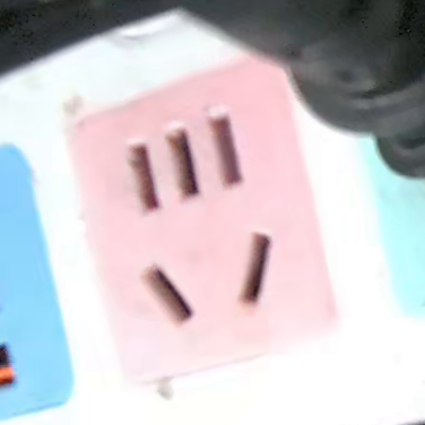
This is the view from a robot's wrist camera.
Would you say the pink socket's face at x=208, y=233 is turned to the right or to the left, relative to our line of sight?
Left

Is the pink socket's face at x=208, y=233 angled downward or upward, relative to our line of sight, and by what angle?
Down by 7 deg

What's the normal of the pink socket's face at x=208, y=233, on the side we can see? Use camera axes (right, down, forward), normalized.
[-0.65, 0.08, -0.76]

